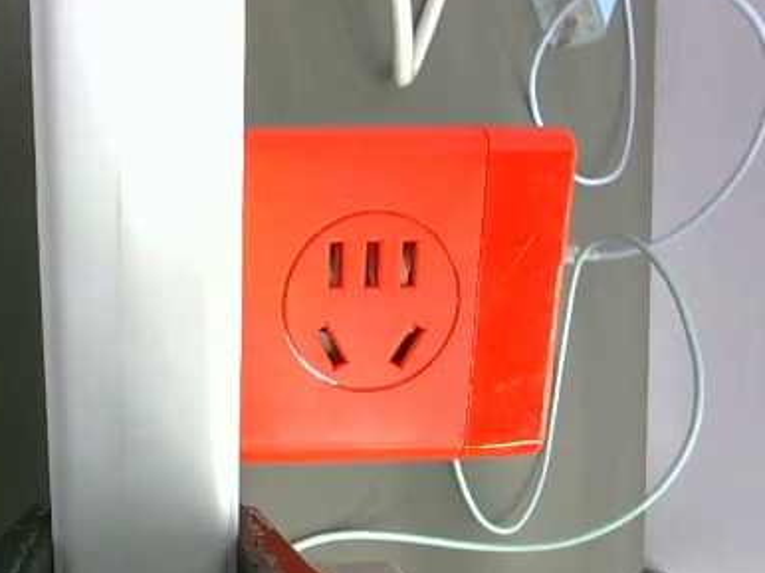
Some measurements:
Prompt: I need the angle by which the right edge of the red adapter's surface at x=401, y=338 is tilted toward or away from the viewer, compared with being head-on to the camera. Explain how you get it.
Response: Normal (right, down, forward): (0.34, 0.06, -0.94)
Result: Away by 22°

